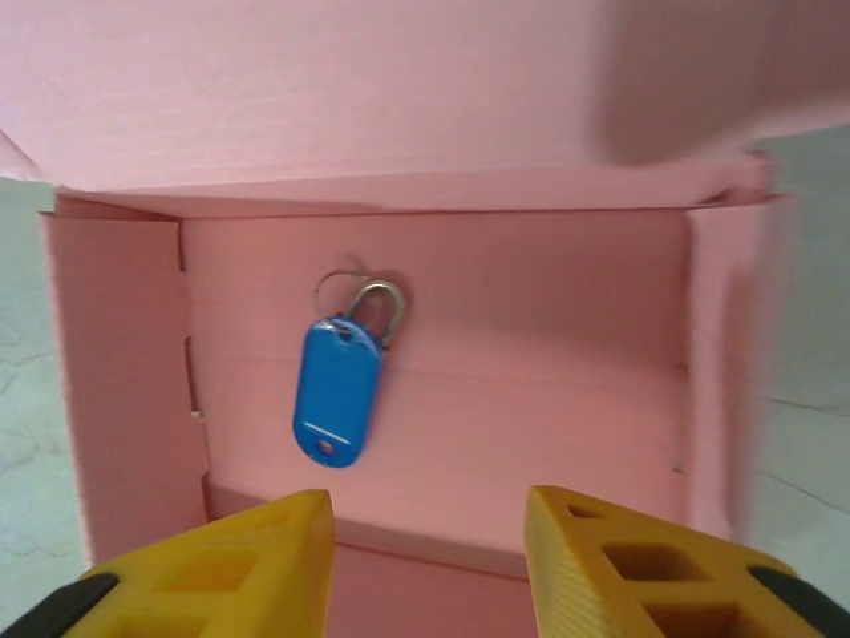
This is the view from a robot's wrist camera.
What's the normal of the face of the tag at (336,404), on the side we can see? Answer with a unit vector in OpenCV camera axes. [-0.21, 0.36, -0.91]
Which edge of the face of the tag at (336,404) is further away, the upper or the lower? The lower edge.
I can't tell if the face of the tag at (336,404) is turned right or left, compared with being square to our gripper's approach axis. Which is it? Left.
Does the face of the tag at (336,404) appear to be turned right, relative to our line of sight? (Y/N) N
